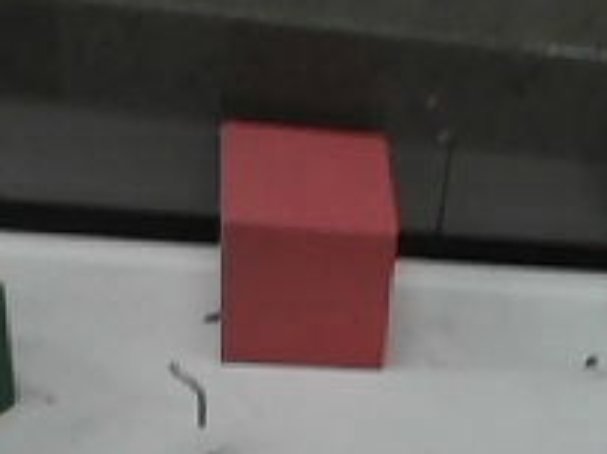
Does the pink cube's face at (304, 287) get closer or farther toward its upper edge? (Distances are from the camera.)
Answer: closer
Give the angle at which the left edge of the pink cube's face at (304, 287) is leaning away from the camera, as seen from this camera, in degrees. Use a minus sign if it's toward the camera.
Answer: -2
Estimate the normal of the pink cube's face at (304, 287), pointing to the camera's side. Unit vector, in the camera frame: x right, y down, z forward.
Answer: x=0.02, y=0.58, z=-0.82
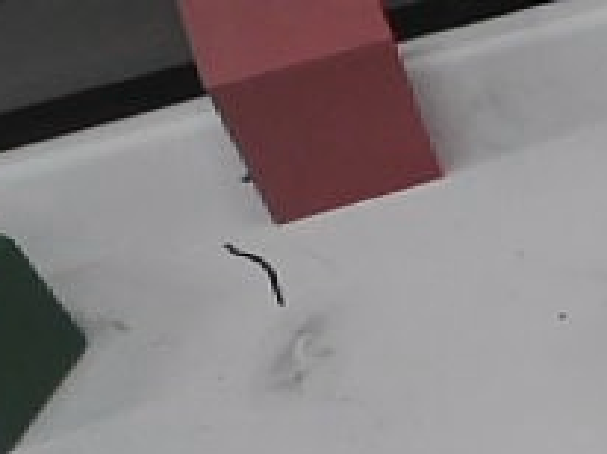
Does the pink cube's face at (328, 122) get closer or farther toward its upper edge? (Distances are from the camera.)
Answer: closer
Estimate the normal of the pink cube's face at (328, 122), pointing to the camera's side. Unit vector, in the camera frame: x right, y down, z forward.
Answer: x=0.19, y=0.68, z=-0.71
